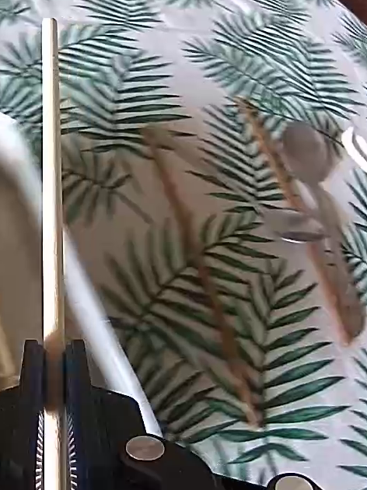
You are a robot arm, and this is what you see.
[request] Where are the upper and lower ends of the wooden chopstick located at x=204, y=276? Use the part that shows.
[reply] x=145, y=129 and x=255, y=426
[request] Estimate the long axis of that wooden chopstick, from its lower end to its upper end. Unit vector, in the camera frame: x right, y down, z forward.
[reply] (-0.33, -0.85, 0.42)
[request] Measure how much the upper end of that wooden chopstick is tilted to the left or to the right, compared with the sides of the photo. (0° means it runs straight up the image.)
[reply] 20° left
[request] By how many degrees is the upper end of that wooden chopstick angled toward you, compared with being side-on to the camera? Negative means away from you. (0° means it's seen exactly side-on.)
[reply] -23
